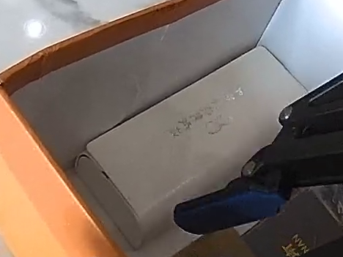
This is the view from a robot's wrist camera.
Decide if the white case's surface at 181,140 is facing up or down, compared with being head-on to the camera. up
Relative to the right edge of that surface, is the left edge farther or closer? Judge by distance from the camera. closer
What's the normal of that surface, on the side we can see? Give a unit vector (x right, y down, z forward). x=0.36, y=-0.47, z=-0.80
